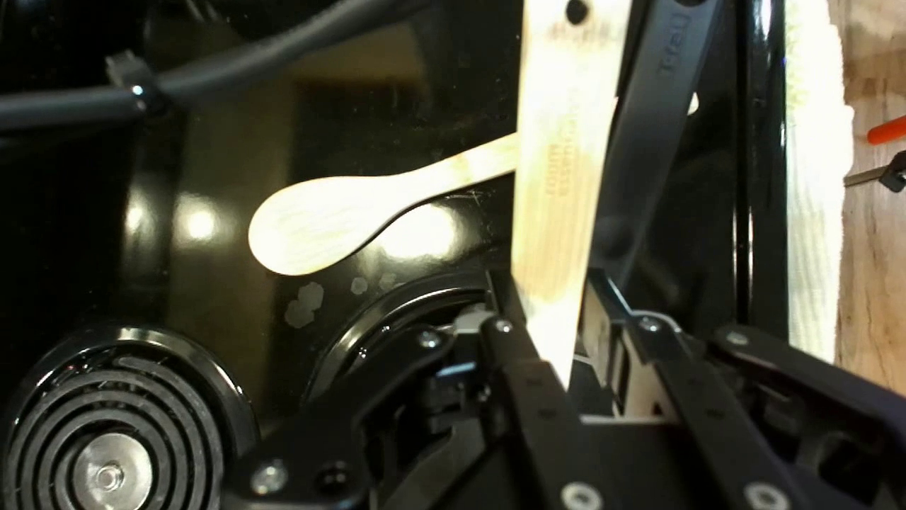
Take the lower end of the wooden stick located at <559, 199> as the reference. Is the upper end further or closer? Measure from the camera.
Closer.
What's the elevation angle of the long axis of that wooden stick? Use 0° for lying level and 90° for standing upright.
33°.
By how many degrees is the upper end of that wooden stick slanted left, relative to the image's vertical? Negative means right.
-6
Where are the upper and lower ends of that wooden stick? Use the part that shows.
<580, 0> and <540, 382>
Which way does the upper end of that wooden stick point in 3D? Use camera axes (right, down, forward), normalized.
[0.00, -0.89, -0.46]
